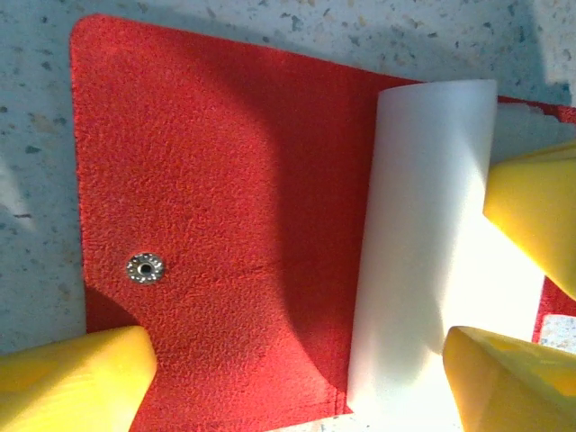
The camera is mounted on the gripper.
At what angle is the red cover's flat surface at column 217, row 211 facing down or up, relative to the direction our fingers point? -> 16 deg up
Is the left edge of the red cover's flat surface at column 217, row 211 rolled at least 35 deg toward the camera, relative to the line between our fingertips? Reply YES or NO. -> NO
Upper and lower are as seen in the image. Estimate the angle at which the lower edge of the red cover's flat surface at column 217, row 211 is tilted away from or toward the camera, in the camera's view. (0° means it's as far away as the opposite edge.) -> 10 deg away from the camera
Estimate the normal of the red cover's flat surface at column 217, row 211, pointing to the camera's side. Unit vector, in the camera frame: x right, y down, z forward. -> x=0.32, y=0.19, z=-0.93
